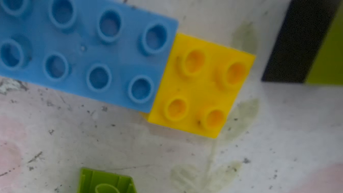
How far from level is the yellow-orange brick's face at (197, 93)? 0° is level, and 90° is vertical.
1 degree

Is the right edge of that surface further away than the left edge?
yep

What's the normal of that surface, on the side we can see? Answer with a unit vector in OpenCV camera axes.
x=0.35, y=0.12, z=-0.93

